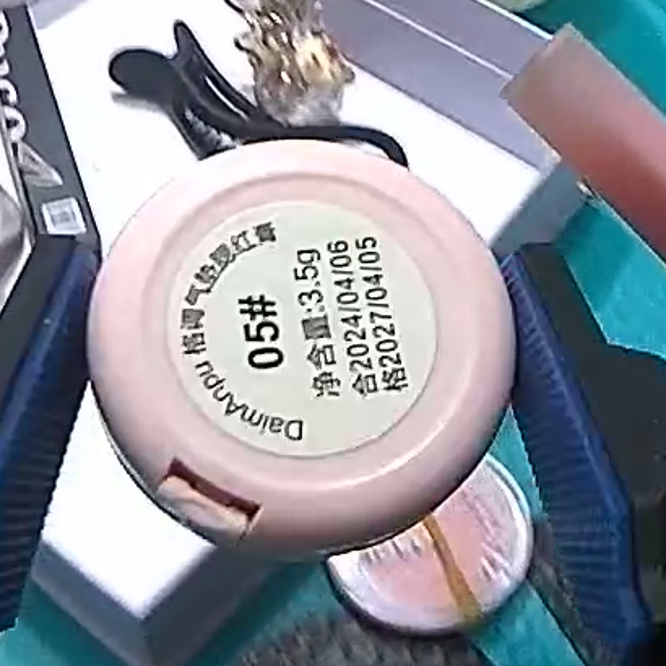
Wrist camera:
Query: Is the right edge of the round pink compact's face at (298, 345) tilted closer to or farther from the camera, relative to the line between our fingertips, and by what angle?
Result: 4° farther
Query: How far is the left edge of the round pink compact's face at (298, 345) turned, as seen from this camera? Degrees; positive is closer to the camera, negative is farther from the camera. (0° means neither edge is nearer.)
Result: 6
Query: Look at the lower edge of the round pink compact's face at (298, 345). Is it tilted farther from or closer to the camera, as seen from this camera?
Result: closer
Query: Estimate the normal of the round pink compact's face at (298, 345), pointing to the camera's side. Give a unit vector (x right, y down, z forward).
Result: [0.13, -0.29, -0.95]
